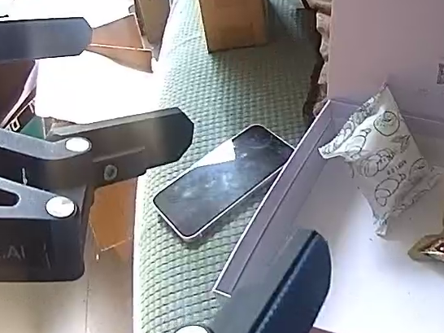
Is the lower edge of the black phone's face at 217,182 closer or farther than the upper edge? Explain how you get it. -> Normal (right, down, forward): (-0.22, -0.68, -0.70)
Result: Closer.
